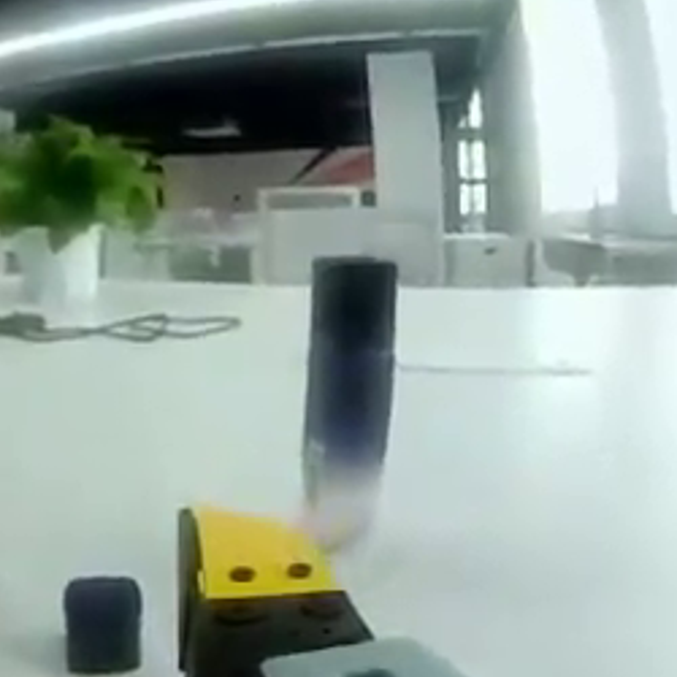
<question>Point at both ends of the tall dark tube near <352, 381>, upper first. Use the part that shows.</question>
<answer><356, 258> and <340, 504></answer>
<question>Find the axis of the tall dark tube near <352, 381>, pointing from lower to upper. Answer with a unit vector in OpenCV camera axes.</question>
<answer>[0.02, -0.98, -0.17]</answer>
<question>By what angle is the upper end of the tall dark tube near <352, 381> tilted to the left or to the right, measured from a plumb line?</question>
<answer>1° left.</answer>
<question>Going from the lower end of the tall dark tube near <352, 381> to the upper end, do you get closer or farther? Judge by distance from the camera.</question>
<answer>Closer.</answer>
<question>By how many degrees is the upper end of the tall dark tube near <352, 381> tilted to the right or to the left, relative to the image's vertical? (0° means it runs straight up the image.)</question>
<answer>4° right.</answer>
